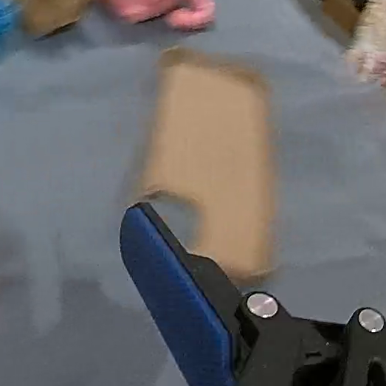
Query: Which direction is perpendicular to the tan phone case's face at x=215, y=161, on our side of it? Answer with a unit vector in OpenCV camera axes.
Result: x=0.37, y=-0.57, z=-0.73
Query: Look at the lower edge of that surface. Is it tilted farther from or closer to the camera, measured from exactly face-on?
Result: Closer to the camera.
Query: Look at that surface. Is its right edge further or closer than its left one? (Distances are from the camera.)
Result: Further.
